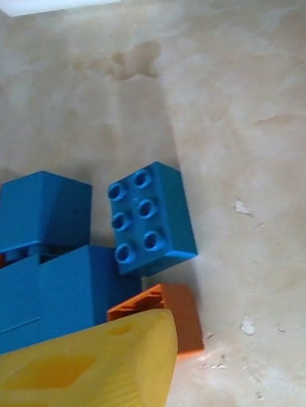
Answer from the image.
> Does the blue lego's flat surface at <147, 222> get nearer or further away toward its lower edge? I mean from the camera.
nearer
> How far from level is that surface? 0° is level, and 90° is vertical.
1 degree
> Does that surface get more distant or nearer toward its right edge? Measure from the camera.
nearer
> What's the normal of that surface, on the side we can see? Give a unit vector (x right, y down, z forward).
(-0.64, -0.24, -0.73)
